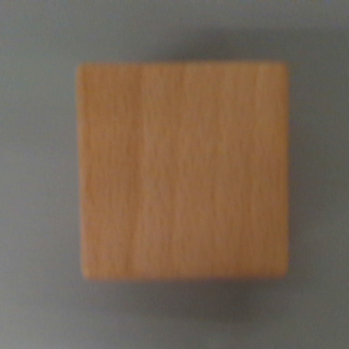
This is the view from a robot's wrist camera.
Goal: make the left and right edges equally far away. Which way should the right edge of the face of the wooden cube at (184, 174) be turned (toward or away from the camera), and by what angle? 0 degrees
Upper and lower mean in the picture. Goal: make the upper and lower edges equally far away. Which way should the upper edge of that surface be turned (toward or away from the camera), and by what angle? Turn it 2 degrees toward the camera
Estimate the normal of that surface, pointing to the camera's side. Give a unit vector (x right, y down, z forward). [-0.01, -0.04, -1.00]
